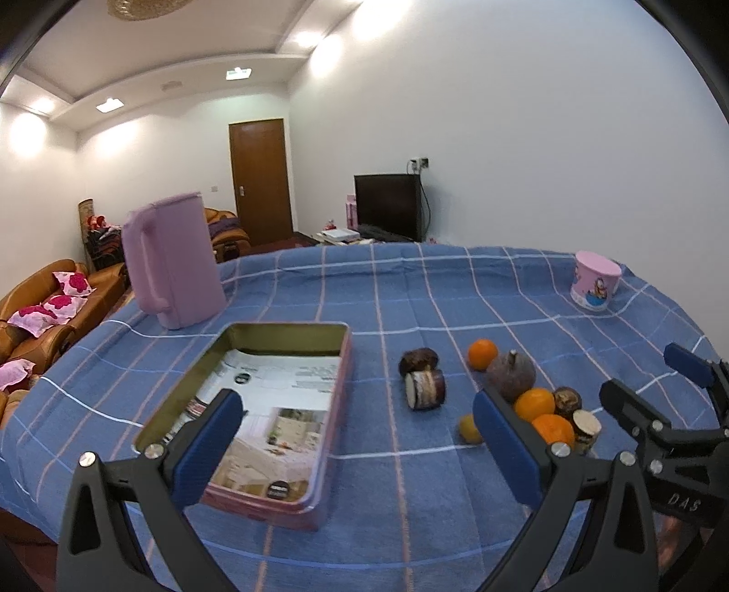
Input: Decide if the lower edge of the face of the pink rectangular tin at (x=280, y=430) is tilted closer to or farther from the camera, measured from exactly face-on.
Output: Closer to the camera.
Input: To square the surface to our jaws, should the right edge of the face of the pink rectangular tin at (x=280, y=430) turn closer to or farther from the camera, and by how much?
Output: Turn it 4 degrees farther from the camera.
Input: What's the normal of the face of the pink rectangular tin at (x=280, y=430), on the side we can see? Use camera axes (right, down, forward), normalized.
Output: (-0.04, -0.91, -0.42)
